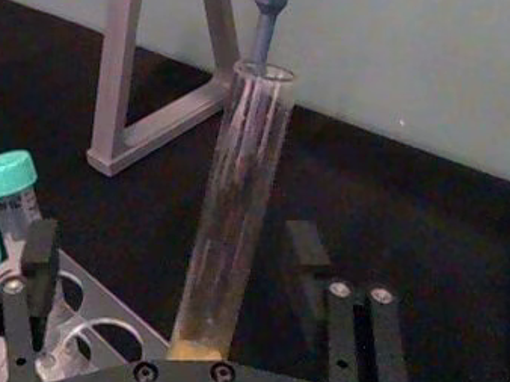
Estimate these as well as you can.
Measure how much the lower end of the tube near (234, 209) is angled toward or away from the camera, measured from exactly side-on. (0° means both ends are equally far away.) 30° away from the camera
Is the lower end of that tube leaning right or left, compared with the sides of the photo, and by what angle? 14° left
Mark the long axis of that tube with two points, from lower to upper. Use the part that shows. (193, 367) and (271, 65)
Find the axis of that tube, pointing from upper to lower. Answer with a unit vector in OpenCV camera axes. [-0.25, 0.87, 0.44]
